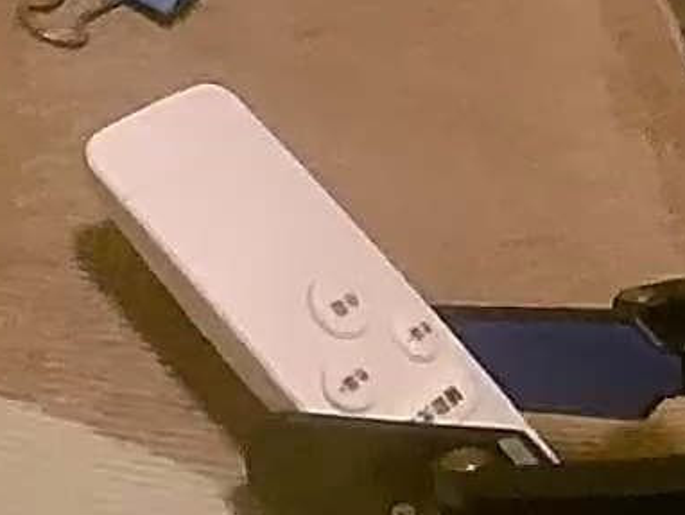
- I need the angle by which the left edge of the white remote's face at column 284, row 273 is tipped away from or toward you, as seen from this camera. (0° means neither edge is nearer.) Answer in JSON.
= {"direction": "toward", "degrees": 22}
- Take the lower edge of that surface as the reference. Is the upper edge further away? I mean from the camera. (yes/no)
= Yes
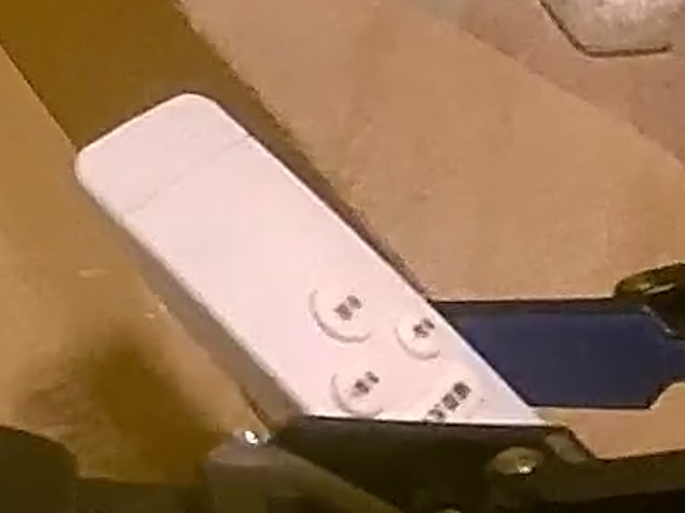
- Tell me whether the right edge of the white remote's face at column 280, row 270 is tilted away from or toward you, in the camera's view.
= Away
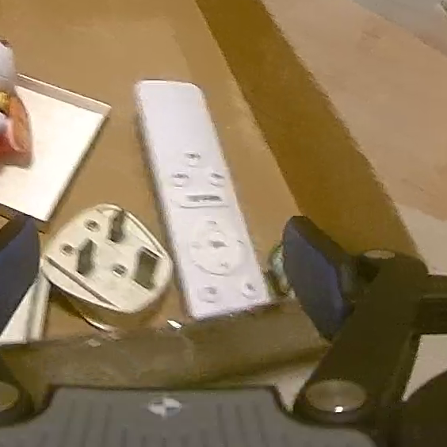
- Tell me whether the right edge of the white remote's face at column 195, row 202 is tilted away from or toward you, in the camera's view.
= Away
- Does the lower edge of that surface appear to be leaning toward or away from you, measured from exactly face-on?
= Toward
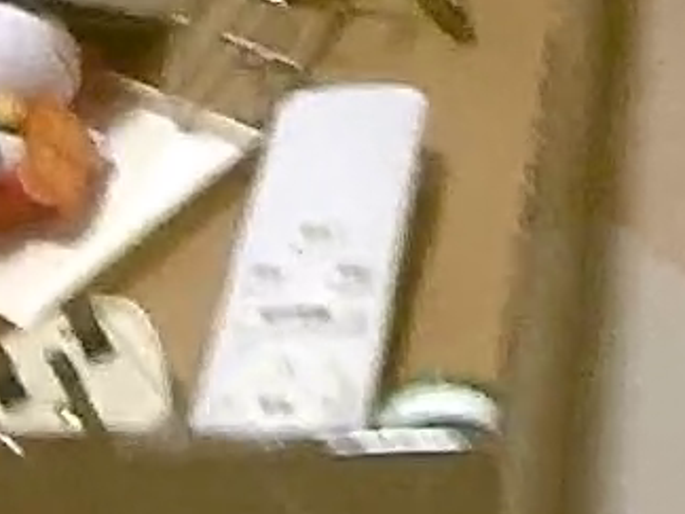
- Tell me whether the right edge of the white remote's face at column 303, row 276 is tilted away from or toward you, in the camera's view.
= Toward
